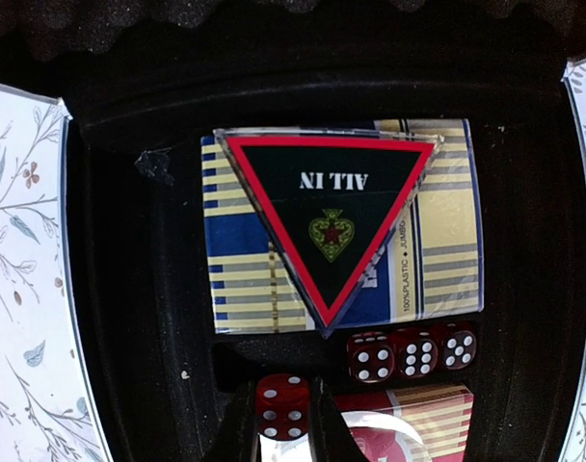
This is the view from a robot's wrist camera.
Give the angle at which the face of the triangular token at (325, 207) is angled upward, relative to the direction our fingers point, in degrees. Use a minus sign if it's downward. 26
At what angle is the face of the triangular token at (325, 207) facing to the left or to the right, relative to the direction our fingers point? To the left by 5 degrees.
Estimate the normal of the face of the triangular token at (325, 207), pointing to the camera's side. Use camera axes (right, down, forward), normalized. (-0.05, 0.00, -1.00)
